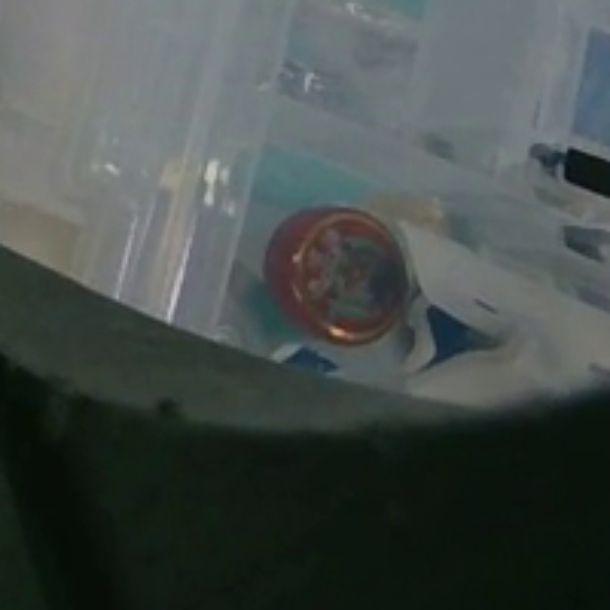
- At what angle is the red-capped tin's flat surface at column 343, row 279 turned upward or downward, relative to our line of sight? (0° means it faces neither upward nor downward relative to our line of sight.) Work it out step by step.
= Normal (right, down, forward): (0.40, 0.12, -0.91)
Result: Down by 6 deg.
